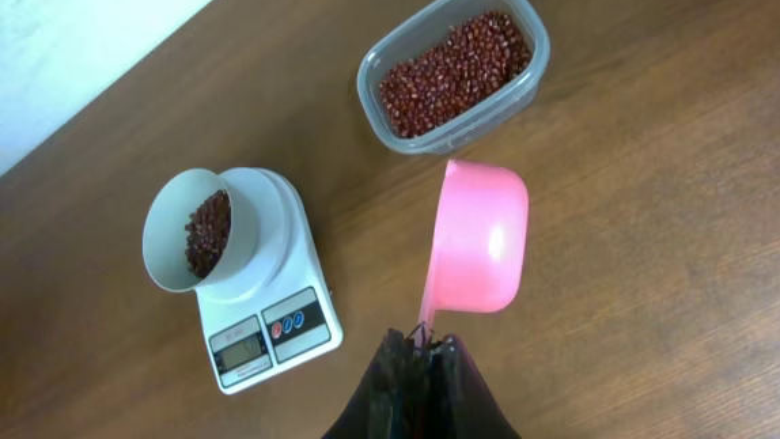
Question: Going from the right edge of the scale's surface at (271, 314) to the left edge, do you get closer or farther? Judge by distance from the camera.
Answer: farther

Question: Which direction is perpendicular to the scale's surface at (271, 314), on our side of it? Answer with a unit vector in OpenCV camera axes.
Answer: (-0.41, -0.05, -0.91)

